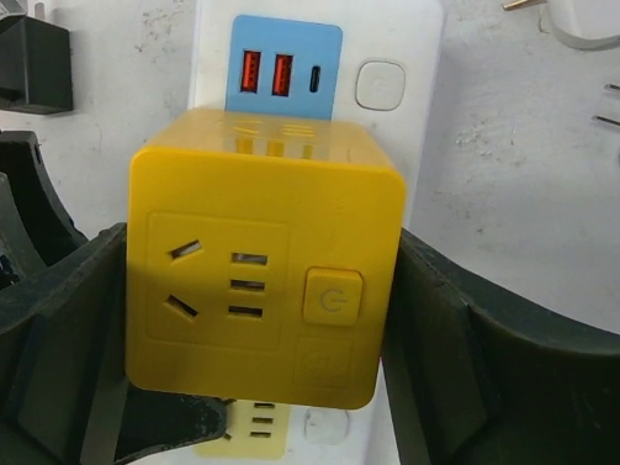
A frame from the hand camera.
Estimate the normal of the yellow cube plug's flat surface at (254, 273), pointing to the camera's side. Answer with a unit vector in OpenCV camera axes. x=0.00, y=0.34, z=-0.94
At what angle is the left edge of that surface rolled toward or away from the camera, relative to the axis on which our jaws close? Away from the camera by 5 deg
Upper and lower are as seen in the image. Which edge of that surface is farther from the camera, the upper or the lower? The lower edge
